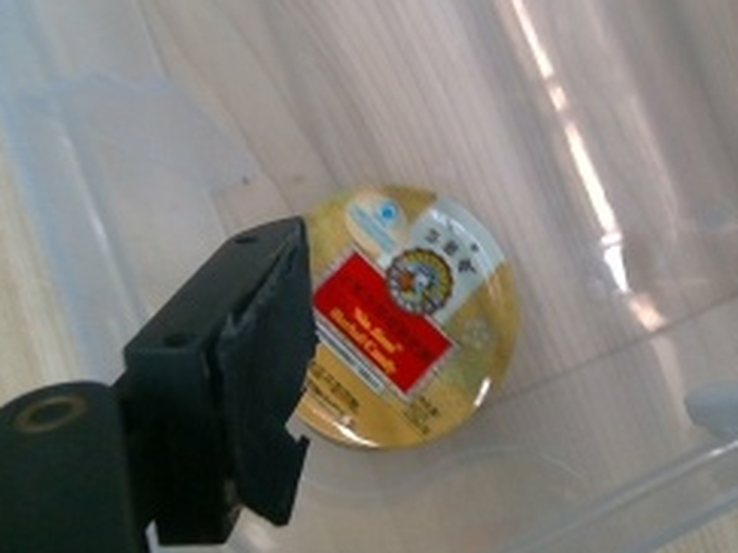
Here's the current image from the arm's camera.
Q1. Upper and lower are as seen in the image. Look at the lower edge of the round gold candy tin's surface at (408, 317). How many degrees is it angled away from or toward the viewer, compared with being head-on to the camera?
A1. Away by 4°.

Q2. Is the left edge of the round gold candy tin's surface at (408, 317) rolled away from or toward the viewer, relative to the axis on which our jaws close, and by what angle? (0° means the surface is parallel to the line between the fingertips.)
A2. Toward by 10°.

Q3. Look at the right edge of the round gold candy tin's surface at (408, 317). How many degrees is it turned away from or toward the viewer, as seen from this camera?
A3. Away by 5°.

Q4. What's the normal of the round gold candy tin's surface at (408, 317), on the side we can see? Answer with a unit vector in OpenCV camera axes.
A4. (0.02, 0.00, -1.00)

